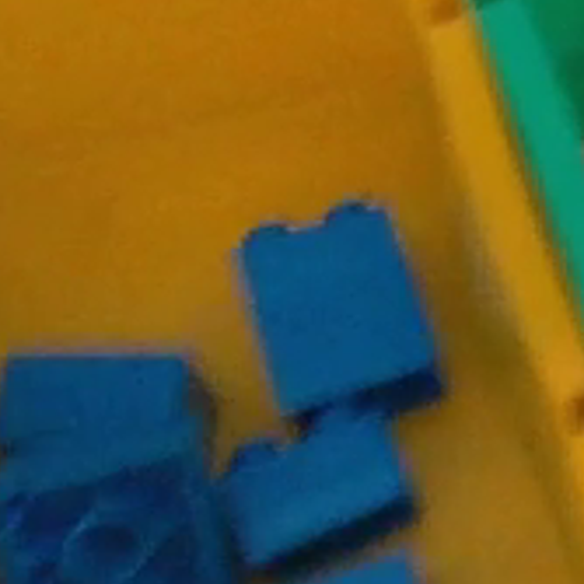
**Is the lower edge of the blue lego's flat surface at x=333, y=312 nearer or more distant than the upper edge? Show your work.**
Normal (right, down, forward): (-0.19, -0.33, -0.92)
Result: nearer

